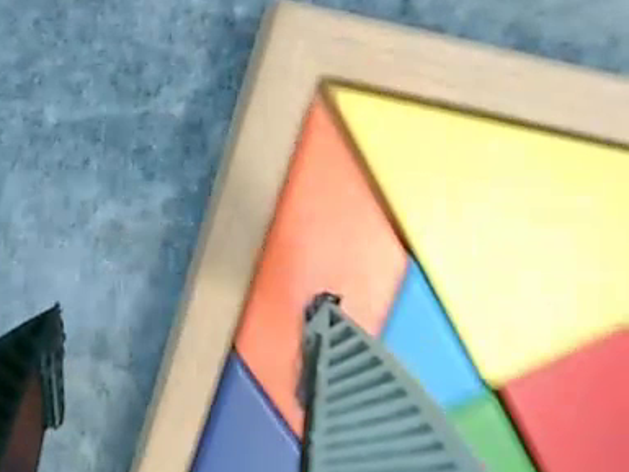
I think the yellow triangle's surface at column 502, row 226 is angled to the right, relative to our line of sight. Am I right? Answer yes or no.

Yes

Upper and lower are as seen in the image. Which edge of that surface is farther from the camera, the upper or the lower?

The lower edge

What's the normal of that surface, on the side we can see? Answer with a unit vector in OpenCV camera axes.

(0.28, 0.39, -0.88)

